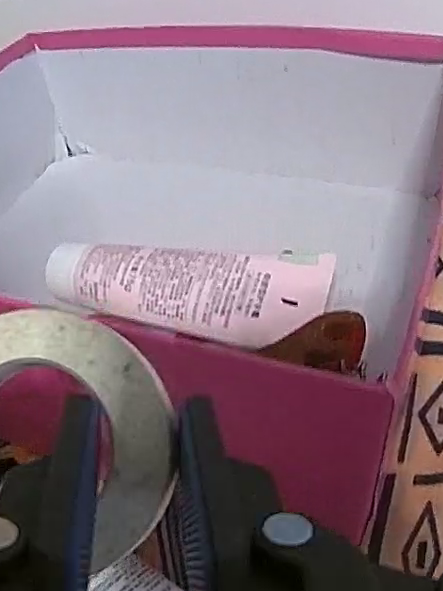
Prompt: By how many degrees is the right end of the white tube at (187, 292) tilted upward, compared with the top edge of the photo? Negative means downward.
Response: -9

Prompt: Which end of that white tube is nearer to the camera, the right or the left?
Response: Right

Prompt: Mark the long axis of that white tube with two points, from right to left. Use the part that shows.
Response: (329, 313) and (45, 269)

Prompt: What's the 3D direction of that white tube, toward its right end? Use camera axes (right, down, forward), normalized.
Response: (0.92, 0.14, -0.36)

